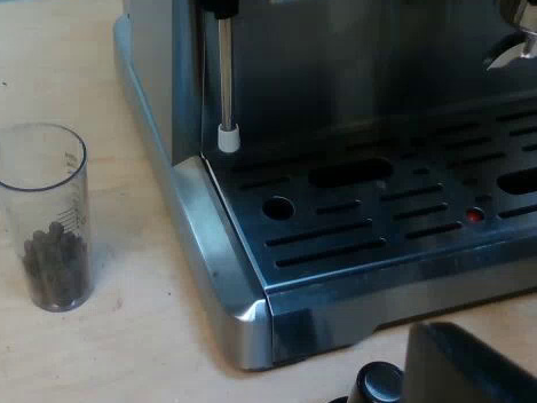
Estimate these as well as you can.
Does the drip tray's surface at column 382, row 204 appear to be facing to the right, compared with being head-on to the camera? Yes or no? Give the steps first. Normal (right, down, forward): (0.11, -0.70, -0.71)
Result: yes
